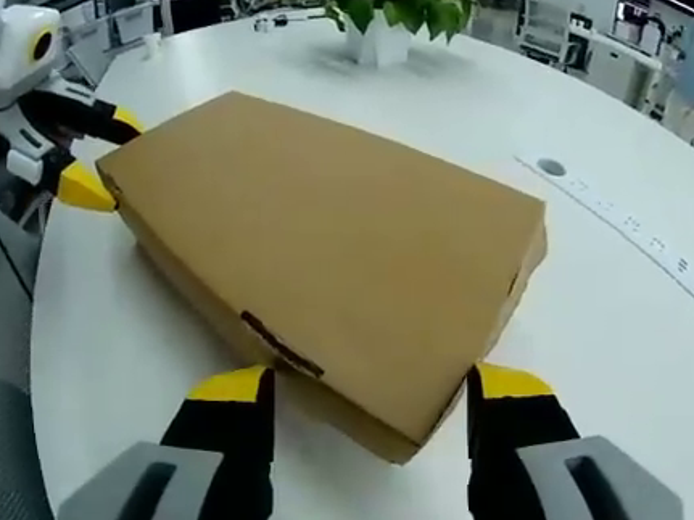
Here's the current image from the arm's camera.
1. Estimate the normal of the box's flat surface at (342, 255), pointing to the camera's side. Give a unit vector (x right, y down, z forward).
(-0.03, -0.66, -0.75)
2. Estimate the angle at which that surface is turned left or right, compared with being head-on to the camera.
3° left
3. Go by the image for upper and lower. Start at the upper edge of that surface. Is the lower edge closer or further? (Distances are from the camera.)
closer
